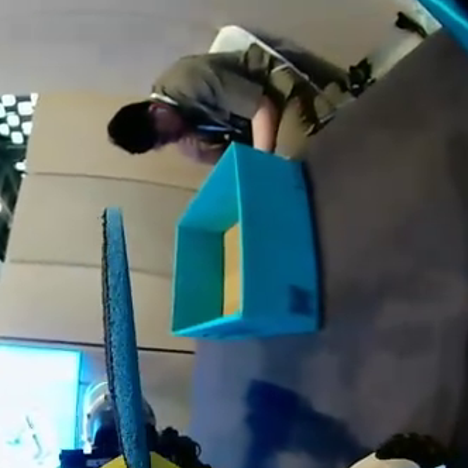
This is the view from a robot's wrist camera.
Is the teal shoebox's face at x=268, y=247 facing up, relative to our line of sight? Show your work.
Normal (right, down, forward): x=0.45, y=-0.38, z=-0.81
Result: Yes.

